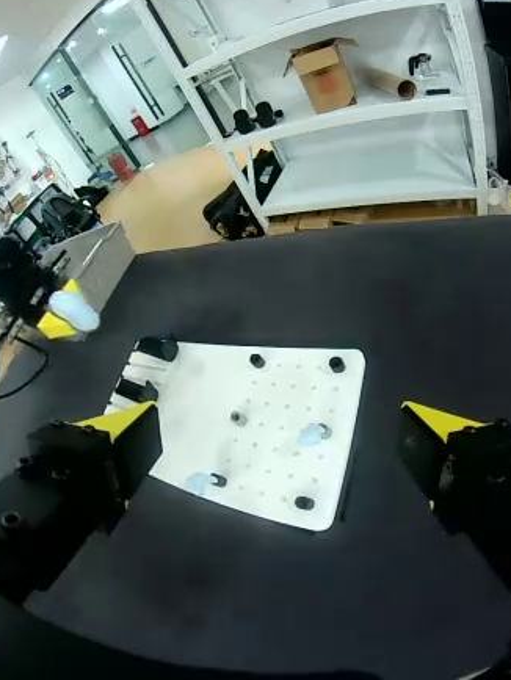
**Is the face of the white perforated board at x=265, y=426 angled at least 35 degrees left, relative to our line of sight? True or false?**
False

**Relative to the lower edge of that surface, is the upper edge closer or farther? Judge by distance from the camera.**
Farther

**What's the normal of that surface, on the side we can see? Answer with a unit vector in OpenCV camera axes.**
(-0.43, -0.52, -0.73)

